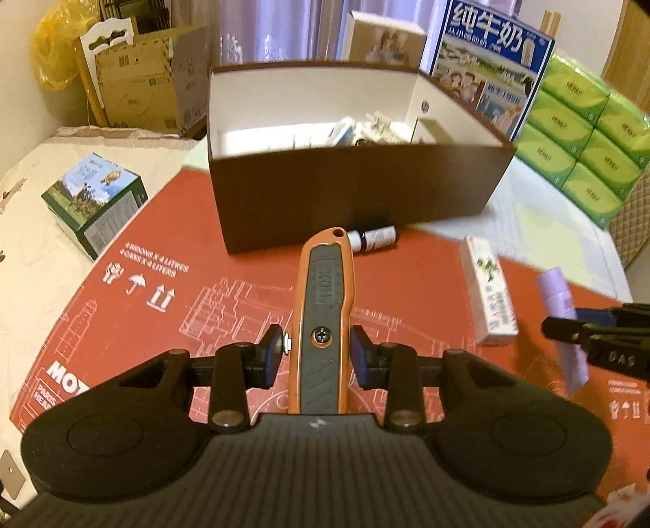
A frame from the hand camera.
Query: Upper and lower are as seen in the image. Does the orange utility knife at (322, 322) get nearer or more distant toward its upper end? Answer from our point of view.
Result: more distant
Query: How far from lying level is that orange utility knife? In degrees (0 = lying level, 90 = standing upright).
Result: 2°
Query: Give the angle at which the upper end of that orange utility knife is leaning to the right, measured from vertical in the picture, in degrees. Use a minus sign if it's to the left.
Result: 5
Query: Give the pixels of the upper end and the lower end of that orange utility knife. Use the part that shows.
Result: (329, 227) and (314, 416)
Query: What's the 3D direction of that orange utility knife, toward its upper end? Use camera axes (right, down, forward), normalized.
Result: [0.07, -0.82, 0.57]
